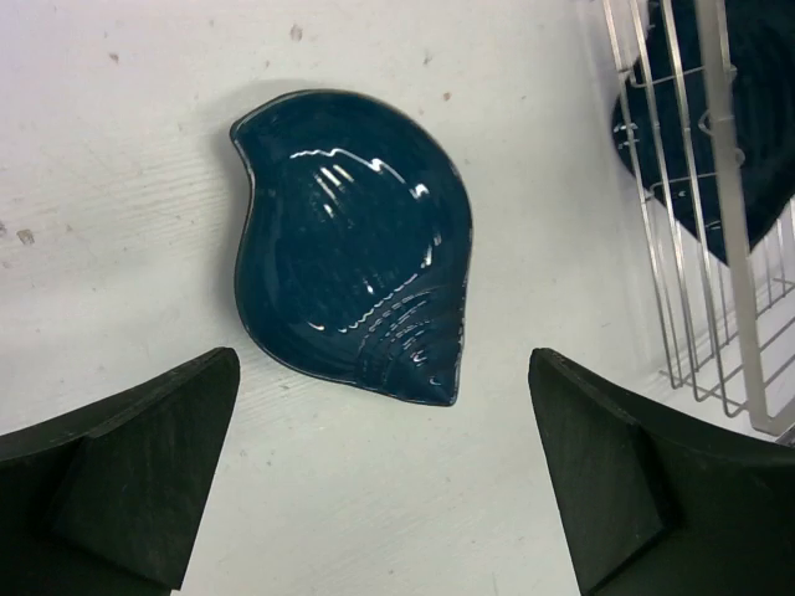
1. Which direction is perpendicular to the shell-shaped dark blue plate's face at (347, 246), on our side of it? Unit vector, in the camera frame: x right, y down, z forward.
x=0.48, y=0.15, z=-0.86
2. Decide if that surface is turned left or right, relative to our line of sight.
right
